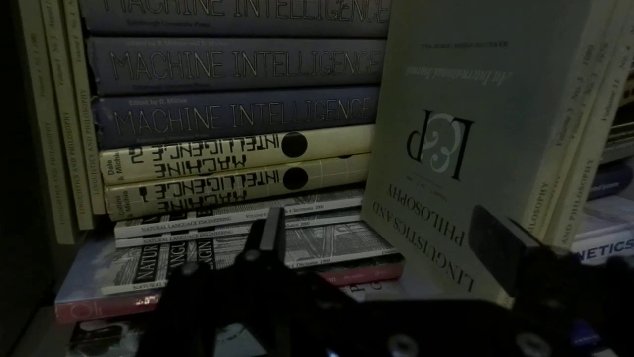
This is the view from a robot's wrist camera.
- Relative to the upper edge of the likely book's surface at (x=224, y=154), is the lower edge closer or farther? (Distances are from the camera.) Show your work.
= Normal (right, down, forward): [0.32, 0.26, -0.91]
Result: farther
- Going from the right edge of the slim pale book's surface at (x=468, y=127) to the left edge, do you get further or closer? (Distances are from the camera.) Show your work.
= Normal (right, down, forward): [-0.94, 0.04, -0.34]
Result: further
